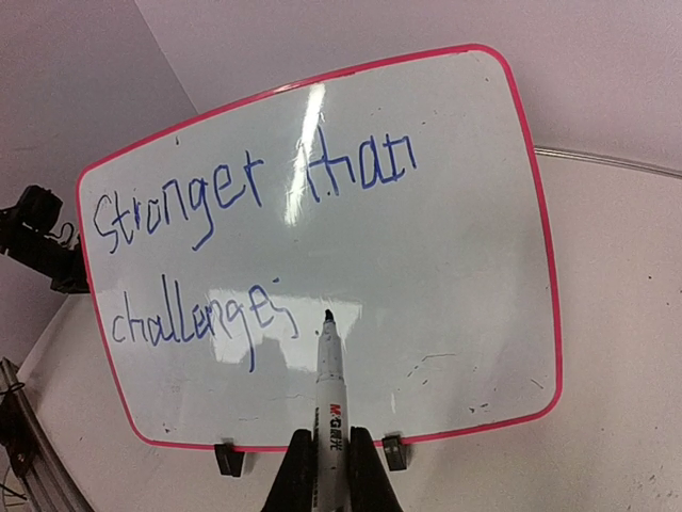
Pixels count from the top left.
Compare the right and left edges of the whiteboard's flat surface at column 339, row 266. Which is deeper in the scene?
left
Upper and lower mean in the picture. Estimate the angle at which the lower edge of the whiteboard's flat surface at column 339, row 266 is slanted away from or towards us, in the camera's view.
7° away
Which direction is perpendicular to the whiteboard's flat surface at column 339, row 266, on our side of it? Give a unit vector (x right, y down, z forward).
[-0.17, 0.09, -0.98]
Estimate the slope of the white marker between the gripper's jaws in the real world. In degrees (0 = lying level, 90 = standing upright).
17°
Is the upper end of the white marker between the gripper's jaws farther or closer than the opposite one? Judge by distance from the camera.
farther
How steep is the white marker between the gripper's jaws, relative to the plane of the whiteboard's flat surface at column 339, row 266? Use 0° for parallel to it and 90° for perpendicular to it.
63°
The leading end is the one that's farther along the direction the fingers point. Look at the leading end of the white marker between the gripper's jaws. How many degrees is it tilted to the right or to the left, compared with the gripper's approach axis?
1° left
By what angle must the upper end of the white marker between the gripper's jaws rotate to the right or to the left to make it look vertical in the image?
turn it 1° right
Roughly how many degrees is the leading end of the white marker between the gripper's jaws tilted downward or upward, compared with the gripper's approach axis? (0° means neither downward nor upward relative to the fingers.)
4° up
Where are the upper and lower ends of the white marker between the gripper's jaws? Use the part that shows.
column 329, row 309 and column 332, row 511
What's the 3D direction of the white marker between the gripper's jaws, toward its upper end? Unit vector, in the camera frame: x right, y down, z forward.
[-0.03, -0.50, 0.86]
